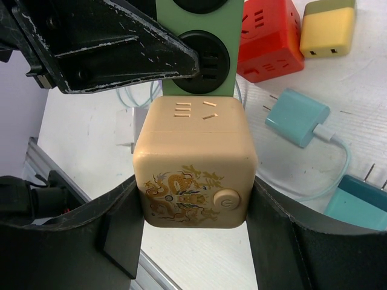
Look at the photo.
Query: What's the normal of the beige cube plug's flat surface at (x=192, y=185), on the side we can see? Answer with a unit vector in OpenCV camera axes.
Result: [-0.04, 0.53, -0.85]
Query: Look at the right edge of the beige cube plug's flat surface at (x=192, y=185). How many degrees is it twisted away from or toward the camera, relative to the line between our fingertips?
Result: 1° toward.
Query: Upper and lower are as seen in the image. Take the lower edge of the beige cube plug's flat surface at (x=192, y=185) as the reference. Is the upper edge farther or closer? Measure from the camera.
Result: Closer.
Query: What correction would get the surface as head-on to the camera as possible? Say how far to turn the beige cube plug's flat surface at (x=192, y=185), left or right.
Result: Turn it 3° right.
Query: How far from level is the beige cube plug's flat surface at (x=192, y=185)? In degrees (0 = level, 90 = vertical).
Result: 50°.
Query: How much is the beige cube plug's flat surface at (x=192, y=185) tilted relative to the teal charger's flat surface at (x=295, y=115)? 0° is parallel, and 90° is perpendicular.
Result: 50°.
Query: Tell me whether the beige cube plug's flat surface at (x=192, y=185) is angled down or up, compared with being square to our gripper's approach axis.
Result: Up.
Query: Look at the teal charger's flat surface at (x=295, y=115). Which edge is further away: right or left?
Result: Left.
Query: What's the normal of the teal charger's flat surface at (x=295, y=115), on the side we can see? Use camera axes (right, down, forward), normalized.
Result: [-0.62, -0.09, -0.78]
